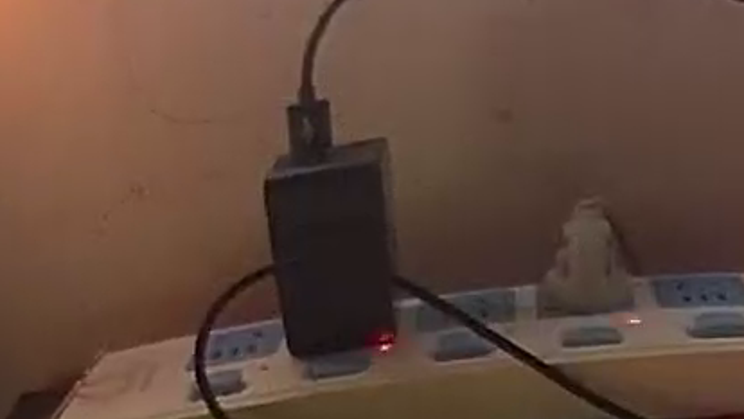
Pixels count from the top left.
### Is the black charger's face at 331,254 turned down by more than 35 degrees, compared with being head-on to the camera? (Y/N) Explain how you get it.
Normal (right, down, forward): [0.07, 0.23, -0.97]
Result: N

